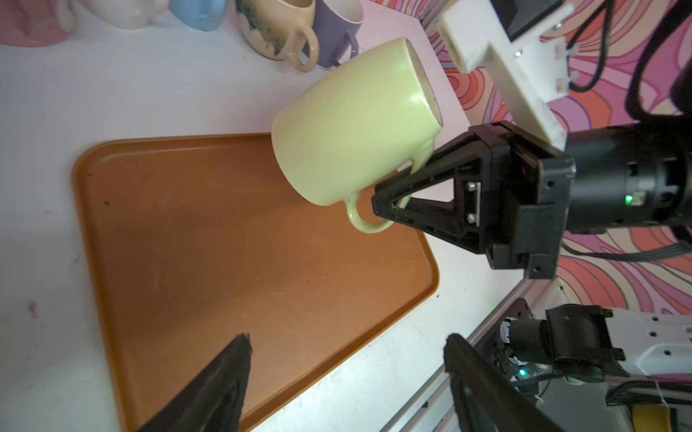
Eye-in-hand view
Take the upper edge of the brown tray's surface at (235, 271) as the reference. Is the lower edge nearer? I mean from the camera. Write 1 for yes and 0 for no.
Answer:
1
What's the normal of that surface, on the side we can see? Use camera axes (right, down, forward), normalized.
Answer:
x=0.49, y=-0.33, z=-0.81
